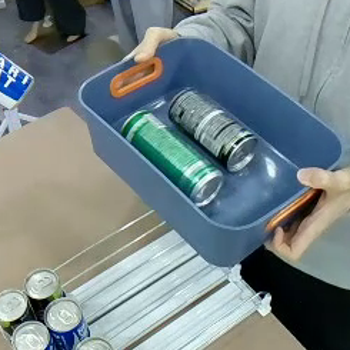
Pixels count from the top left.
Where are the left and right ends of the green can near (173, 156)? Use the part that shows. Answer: (129, 118) and (216, 196)
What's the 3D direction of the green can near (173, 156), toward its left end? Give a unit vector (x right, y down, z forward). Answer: [-0.63, -0.59, 0.51]
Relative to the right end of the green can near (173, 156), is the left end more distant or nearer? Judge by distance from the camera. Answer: more distant
